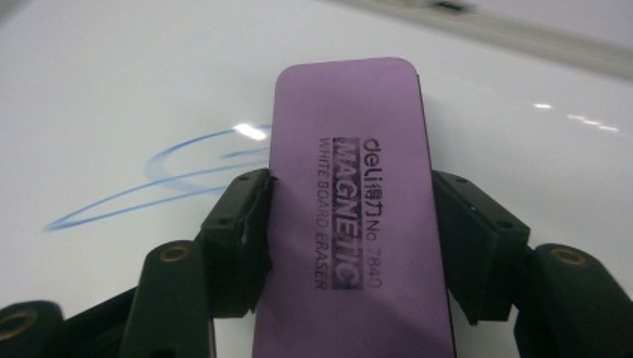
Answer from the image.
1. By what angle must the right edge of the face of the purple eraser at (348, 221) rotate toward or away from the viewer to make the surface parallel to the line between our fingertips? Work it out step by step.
Normal (right, down, forward): (-0.11, -0.33, -0.94)
Line between the fingertips: (1.00, 0.01, 0.01)
Result: turn it 7 deg away from the viewer
